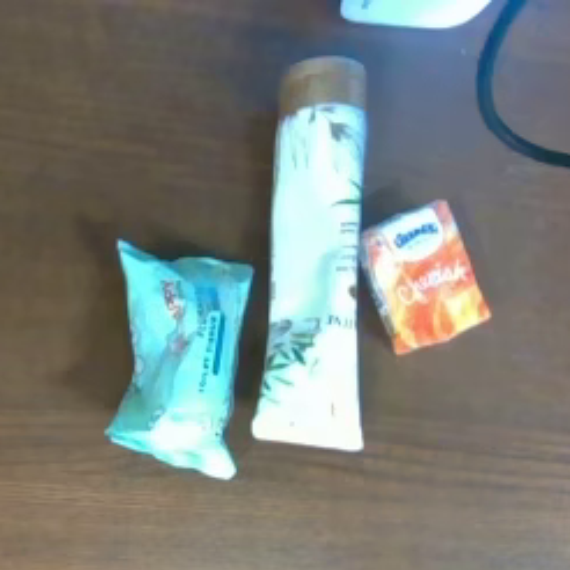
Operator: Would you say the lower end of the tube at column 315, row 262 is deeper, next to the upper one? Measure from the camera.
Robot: nope
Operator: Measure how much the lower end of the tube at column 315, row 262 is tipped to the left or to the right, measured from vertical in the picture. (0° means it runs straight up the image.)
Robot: 4° to the left
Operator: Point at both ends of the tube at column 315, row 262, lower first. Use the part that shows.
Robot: column 303, row 447 and column 327, row 57
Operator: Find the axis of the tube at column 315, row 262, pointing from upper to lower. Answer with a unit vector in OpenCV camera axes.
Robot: x=-0.04, y=0.96, z=-0.28
